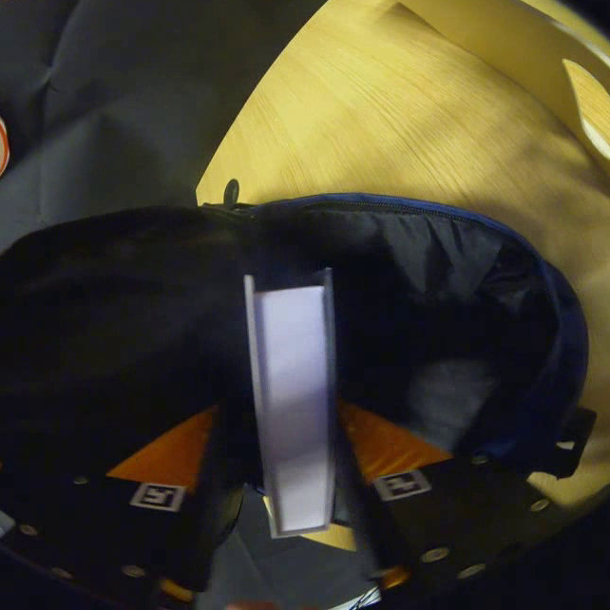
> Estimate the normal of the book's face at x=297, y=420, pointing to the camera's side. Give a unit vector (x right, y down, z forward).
x=0.17, y=0.03, z=-0.98
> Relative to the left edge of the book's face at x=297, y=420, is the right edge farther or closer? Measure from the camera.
farther
